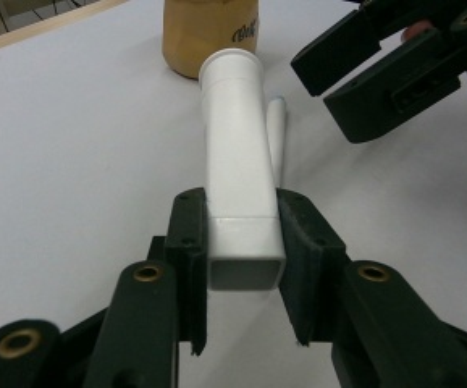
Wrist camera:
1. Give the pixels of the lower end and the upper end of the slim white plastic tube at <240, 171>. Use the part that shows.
<252, 290> and <228, 49>
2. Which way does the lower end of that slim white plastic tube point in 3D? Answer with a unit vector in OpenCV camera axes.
x=0.07, y=0.84, z=-0.54
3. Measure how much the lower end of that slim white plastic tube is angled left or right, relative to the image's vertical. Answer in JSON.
{"direction": "right", "degrees": 6}
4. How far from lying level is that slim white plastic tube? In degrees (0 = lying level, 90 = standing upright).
11°
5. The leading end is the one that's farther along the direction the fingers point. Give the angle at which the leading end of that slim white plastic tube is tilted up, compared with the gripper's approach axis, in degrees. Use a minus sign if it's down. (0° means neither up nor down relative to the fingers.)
40
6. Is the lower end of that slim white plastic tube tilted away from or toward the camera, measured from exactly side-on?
Toward
